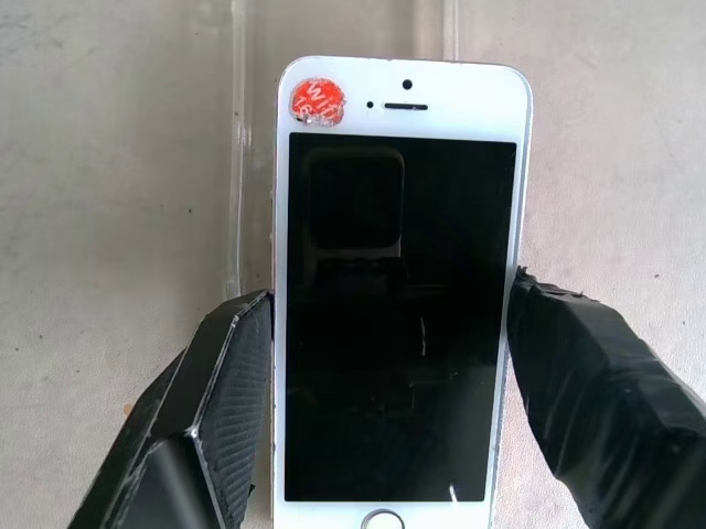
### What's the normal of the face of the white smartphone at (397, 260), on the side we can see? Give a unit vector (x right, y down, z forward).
(0.03, 0.06, -1.00)

